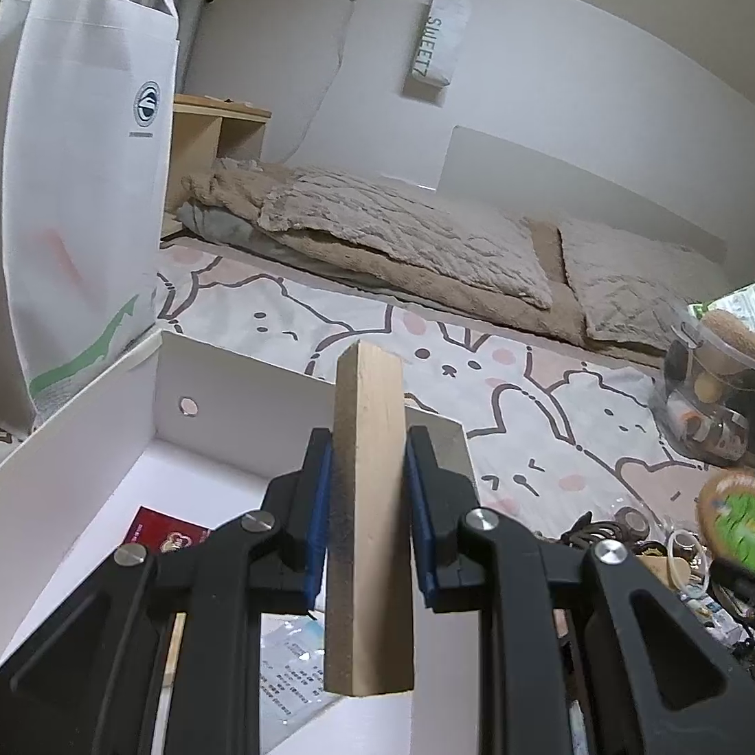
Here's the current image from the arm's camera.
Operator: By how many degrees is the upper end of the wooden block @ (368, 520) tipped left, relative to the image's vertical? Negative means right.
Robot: 0
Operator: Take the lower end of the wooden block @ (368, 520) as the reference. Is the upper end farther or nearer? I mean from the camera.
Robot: farther
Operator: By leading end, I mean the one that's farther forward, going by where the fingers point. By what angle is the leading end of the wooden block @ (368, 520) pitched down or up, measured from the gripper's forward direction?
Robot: up by 33 deg
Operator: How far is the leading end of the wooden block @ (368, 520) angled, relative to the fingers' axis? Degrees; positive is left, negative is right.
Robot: 0
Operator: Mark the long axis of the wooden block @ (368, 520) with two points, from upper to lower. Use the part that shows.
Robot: (367, 341) and (369, 696)
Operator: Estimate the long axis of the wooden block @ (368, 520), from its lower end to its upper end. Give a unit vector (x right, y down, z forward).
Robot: (-0.02, -0.81, 0.59)
